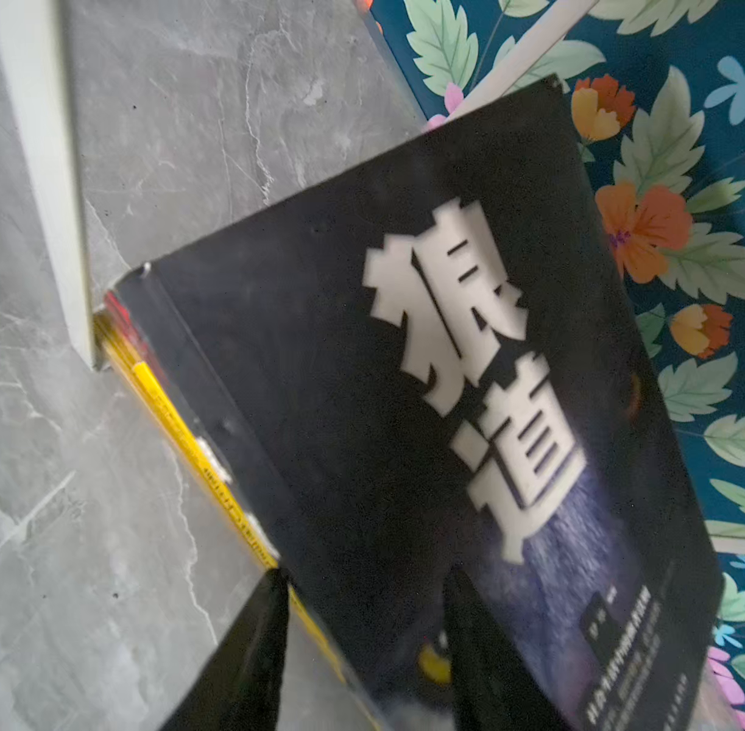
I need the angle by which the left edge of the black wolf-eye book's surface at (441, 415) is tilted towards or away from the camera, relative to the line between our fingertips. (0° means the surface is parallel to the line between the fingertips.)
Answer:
30 degrees towards the camera.
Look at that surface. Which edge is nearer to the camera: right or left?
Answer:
The left edge.
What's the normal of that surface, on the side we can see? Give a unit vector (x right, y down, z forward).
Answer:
(0.54, -0.08, -0.84)
